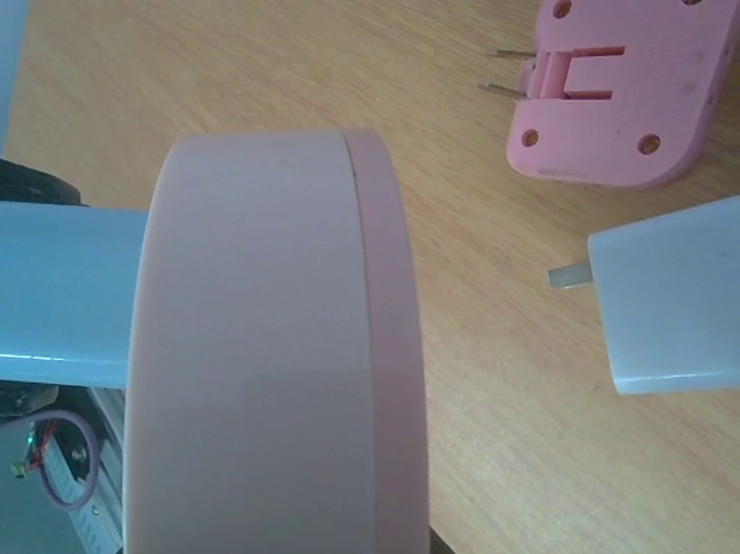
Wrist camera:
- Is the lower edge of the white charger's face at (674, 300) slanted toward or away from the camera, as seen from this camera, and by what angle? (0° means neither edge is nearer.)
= 1 degree away from the camera
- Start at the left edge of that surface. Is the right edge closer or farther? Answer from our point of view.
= closer
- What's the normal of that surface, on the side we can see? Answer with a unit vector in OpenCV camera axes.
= [-0.59, -0.01, -0.81]
